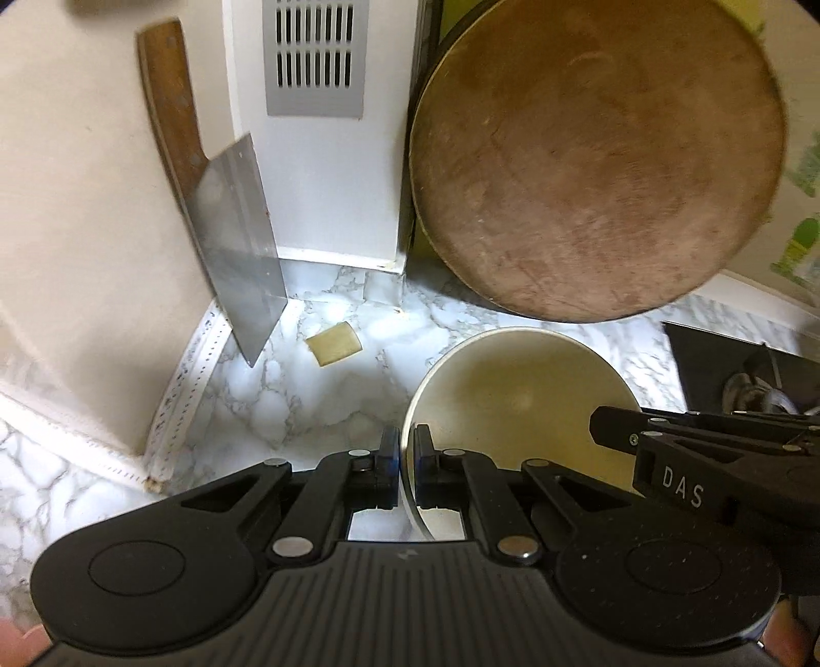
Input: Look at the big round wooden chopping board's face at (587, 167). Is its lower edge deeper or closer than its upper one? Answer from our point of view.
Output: deeper
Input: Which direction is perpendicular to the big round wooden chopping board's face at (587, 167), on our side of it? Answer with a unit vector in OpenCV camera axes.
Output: [-0.01, 0.80, -0.60]
